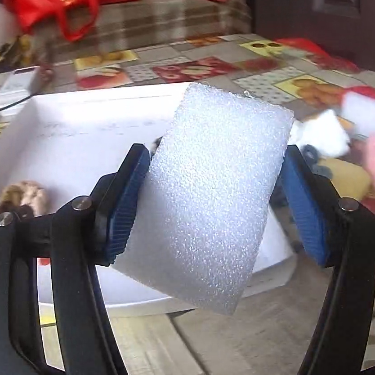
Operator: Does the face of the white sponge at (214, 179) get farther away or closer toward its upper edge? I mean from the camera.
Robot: Farther away.
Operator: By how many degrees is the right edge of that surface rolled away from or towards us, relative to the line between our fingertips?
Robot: 1° towards.
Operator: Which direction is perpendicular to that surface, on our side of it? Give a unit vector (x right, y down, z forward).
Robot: [-0.09, -0.19, -0.98]
